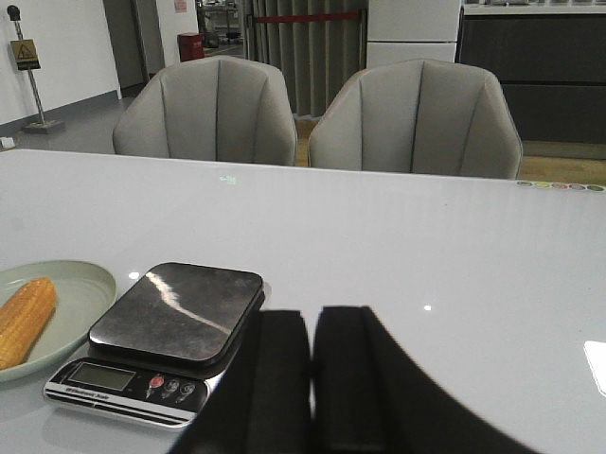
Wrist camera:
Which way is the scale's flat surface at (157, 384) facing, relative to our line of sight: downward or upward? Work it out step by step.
Normal (right, down, forward): [-0.03, -0.83, -0.56]
Result: Up
